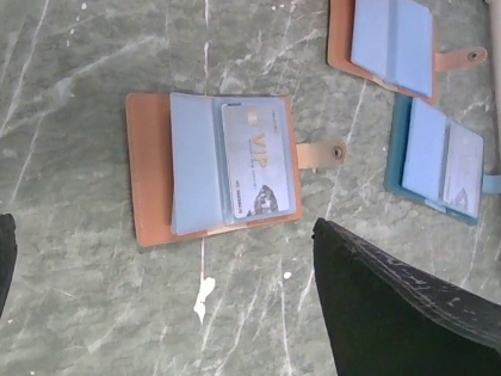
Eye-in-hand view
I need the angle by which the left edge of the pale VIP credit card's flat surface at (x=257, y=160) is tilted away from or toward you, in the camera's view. 37 degrees toward
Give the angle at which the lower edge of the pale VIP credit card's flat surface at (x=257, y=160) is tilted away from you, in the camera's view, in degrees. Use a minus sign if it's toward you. -6
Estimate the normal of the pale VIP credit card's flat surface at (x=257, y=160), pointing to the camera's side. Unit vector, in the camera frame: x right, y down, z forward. x=0.59, y=-0.04, z=-0.81
